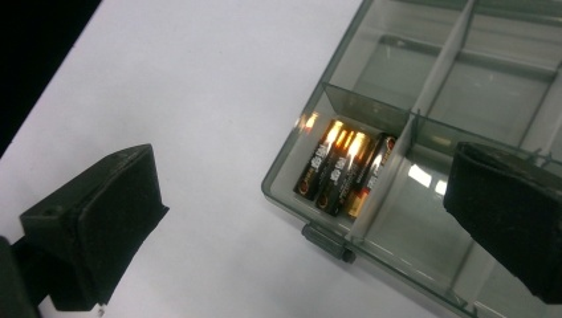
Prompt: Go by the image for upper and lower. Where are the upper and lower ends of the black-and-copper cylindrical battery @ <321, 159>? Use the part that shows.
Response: <340, 121> and <302, 196>

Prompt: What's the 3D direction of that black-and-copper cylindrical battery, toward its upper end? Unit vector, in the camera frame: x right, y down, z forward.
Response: x=0.47, y=-0.88, z=0.12

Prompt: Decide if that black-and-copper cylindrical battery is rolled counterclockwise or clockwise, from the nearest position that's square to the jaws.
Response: Clockwise

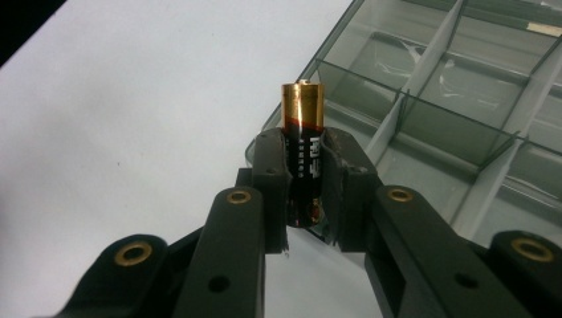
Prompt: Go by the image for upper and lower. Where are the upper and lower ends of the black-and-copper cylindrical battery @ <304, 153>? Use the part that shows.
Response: <302, 80> and <307, 227>

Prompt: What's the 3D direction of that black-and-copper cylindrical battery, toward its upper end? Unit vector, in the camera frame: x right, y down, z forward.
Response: x=-0.05, y=-0.97, z=-0.22

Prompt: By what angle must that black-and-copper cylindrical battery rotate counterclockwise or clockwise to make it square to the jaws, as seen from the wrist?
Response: Turn it 3° clockwise

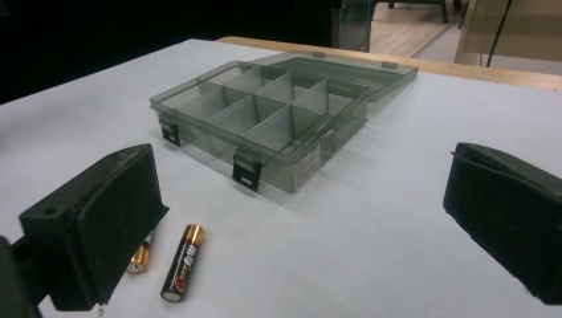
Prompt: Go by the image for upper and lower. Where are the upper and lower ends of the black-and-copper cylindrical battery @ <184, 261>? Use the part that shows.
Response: <197, 225> and <169, 301>

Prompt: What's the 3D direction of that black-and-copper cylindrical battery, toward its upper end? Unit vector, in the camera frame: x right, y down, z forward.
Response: x=0.06, y=-0.60, z=0.79

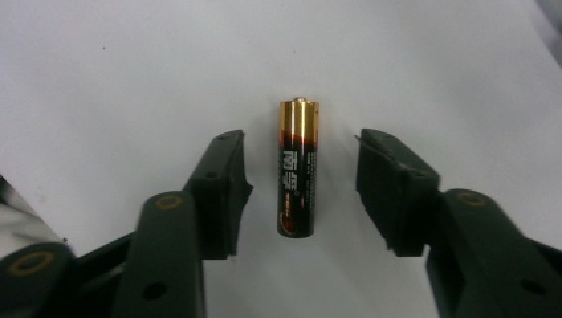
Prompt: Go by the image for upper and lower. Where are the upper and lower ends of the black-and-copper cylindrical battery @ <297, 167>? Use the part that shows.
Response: <297, 98> and <297, 237>

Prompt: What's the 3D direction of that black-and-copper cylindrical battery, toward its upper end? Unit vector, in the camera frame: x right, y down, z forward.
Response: x=-0.01, y=-0.99, z=-0.13

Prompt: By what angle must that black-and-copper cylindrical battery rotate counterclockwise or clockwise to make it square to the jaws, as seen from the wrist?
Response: Turn it 1° clockwise

